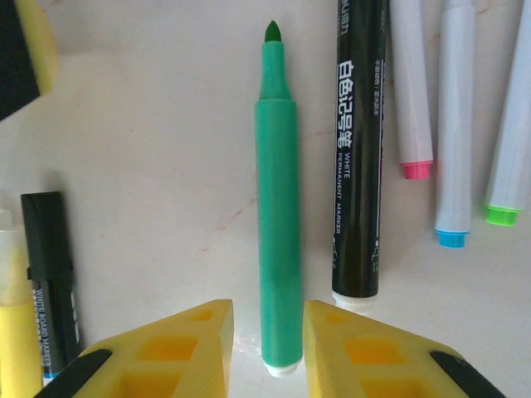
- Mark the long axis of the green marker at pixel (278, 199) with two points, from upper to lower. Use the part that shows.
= (272, 21) and (284, 376)
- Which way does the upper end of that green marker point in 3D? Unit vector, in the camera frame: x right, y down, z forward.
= [-0.04, -1.00, -0.08]
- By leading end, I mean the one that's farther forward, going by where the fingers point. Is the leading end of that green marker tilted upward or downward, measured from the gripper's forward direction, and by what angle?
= up by 68°
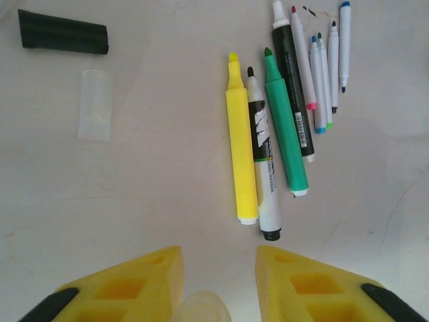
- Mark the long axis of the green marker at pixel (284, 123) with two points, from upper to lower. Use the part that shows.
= (266, 47) and (301, 195)
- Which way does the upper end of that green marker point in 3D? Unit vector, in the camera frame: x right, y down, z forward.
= [-0.27, -0.95, -0.18]
